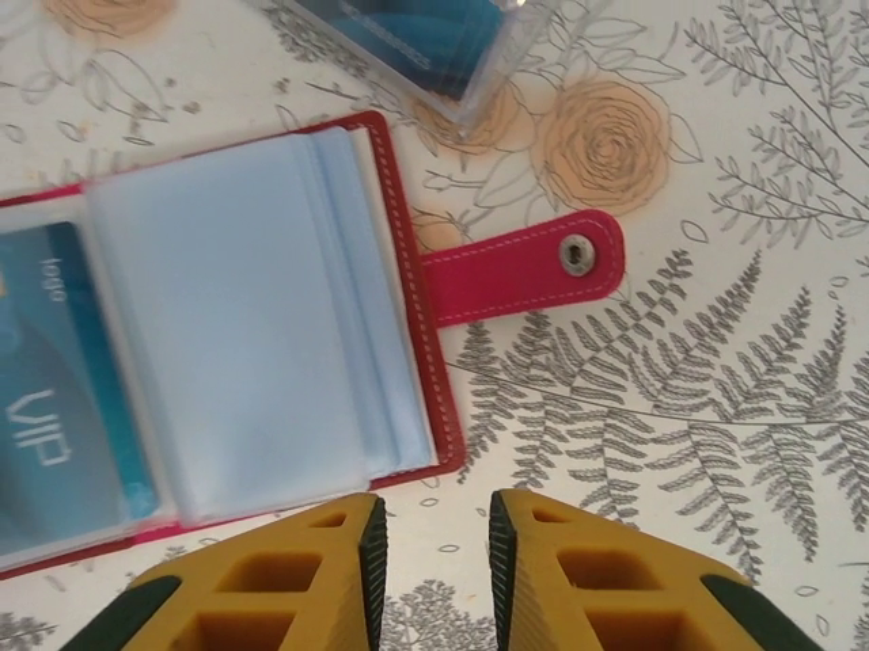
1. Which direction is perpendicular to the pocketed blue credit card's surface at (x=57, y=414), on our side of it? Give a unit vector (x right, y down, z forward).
(0.10, 0.06, -0.99)
